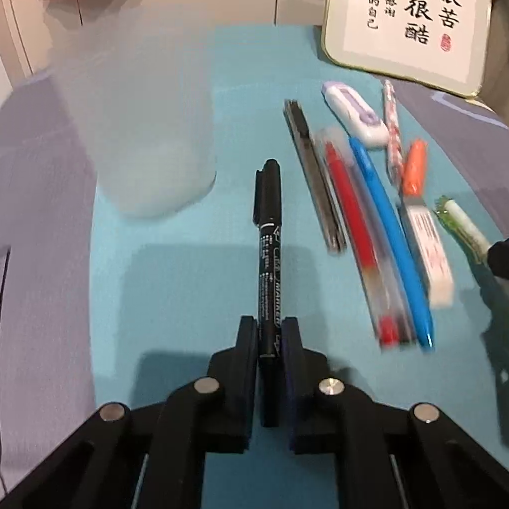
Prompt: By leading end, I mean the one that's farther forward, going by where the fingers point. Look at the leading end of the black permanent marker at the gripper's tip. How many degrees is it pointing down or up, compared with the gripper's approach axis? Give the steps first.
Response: Ends: upper x=267, y=159; lower x=272, y=427
Axis, lower to upper (right, down, forward): x=0.01, y=-0.84, z=0.55
Fingers: x=0.05, y=-0.28, z=0.96
Result: 41 deg up

